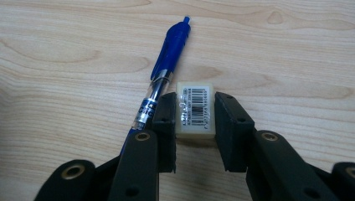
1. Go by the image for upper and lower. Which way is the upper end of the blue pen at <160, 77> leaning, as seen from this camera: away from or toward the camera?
away
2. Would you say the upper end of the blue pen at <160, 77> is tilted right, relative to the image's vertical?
yes
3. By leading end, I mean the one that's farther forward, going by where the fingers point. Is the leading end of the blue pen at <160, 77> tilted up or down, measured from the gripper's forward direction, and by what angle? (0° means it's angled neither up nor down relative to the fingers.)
up by 48 degrees
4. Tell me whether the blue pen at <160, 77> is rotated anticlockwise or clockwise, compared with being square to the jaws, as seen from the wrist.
clockwise
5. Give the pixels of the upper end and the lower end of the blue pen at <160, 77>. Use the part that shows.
<184, 15> and <137, 136>
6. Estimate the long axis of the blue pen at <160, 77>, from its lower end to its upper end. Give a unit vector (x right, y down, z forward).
(0.28, -0.88, 0.39)
